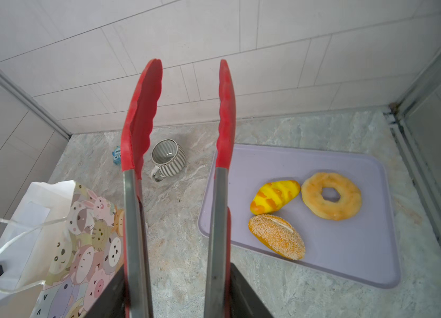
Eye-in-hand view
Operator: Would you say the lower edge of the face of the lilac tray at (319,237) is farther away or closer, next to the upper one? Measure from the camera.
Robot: closer
